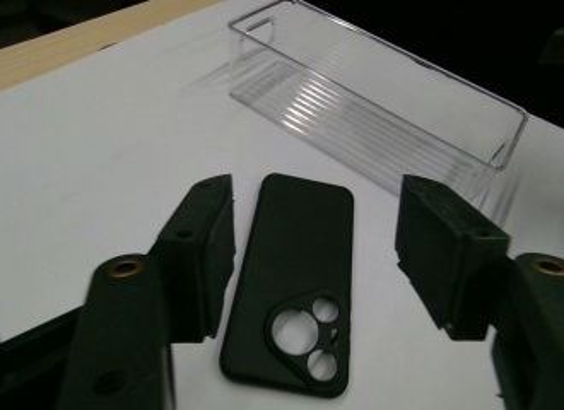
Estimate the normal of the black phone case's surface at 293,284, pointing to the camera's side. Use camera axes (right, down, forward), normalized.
x=0.13, y=-0.61, z=-0.78
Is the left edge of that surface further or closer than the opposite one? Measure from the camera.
Closer.
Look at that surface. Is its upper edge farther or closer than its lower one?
Farther.
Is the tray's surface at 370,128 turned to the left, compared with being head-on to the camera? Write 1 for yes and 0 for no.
0
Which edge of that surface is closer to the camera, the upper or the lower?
The lower edge.
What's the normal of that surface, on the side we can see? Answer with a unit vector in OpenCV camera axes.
x=0.14, y=-0.61, z=-0.78
